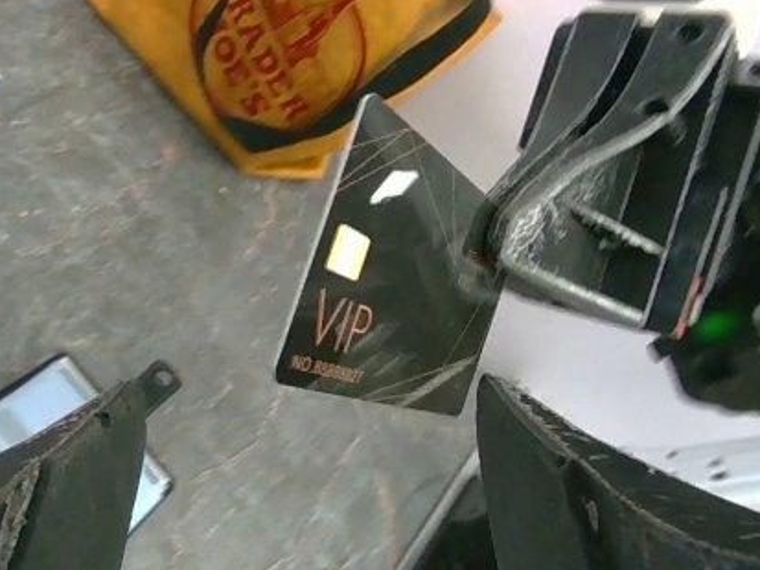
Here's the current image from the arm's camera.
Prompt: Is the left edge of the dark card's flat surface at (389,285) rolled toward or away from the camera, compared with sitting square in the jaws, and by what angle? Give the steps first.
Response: Normal (right, down, forward): x=0.80, y=0.19, z=-0.56
Line between the fingertips: x=1.00, y=0.00, z=0.09
Result: 49° toward

